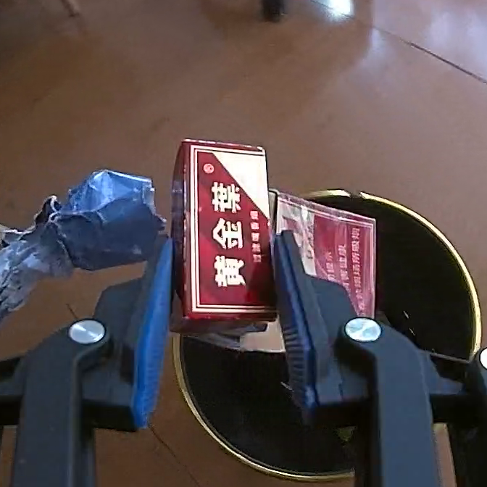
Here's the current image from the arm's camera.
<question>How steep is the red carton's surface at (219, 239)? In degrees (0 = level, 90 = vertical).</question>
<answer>31°</answer>
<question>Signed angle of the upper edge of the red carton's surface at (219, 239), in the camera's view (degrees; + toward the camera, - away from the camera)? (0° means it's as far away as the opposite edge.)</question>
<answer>-13</answer>
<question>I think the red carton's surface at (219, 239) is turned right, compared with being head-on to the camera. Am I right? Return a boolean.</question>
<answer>true</answer>
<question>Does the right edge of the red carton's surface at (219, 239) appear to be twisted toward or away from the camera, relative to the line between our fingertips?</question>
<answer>away from the camera</answer>
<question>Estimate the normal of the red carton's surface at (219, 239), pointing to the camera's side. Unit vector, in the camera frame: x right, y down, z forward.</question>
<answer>(0.27, -0.21, -0.94)</answer>
